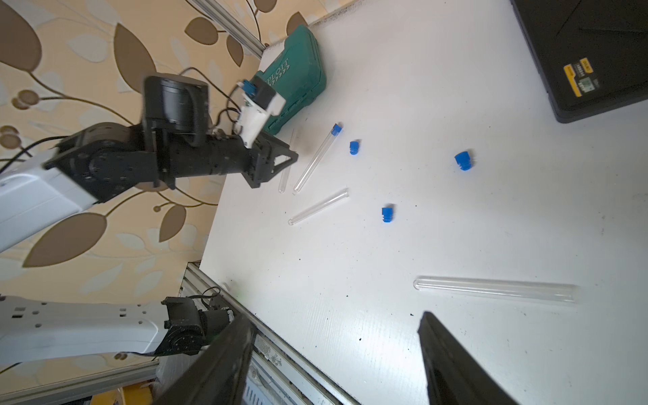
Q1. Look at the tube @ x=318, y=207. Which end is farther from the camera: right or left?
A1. Left

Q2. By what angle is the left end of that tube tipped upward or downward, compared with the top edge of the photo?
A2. Down by 27°

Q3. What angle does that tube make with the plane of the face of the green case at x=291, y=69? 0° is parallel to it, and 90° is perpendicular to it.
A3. 0°

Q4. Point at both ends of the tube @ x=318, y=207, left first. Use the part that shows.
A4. x=288, y=223 and x=349, y=191

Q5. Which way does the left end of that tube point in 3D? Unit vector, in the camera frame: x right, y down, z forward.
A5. x=-0.77, y=0.38, z=0.51

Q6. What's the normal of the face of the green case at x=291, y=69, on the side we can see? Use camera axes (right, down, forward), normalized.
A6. x=-0.62, y=-0.24, z=-0.75

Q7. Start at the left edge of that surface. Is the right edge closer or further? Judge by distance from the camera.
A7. Closer

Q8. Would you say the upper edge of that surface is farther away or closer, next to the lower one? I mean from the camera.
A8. Farther away

